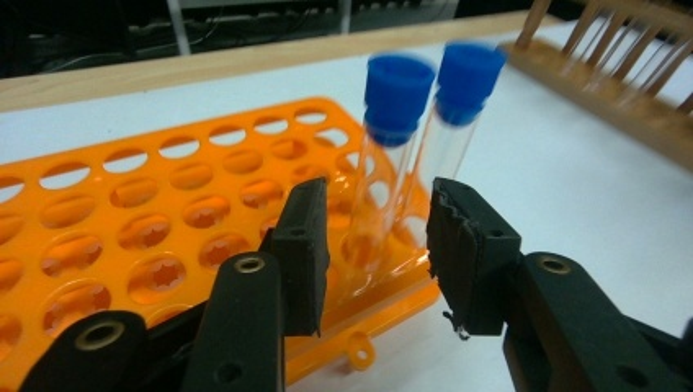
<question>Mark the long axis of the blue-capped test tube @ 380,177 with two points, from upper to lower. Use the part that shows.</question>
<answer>405,55 and 356,293</answer>
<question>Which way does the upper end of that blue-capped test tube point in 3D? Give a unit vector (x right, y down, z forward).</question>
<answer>(0.09, -0.70, -0.70)</answer>
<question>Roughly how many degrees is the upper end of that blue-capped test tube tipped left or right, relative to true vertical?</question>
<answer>0 deg</answer>
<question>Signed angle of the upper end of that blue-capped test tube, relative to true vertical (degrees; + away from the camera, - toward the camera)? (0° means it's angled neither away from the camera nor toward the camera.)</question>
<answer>1</answer>
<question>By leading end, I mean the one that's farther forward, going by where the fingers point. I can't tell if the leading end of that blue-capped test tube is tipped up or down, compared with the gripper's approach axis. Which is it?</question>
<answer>down</answer>
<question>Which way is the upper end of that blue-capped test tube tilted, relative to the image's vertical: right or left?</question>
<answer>right</answer>
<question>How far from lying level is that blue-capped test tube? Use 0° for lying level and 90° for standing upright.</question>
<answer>89 deg</answer>
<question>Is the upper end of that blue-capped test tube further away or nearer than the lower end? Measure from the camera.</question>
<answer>nearer</answer>
